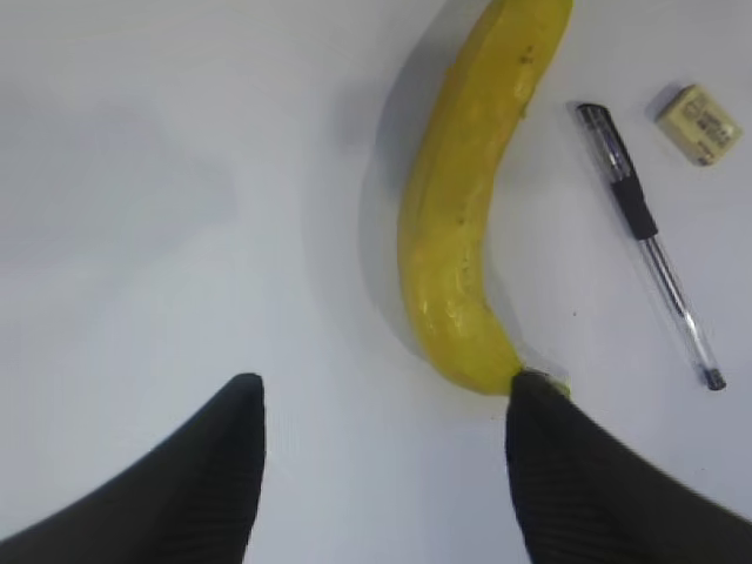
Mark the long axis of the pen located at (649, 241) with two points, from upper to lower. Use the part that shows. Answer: (585, 102) and (719, 390)
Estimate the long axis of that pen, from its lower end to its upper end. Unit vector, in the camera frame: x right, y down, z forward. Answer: x=-0.48, y=-0.85, z=-0.20
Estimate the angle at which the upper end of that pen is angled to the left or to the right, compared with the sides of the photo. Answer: Left by 25 deg.
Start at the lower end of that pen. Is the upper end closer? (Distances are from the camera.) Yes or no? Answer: Yes.
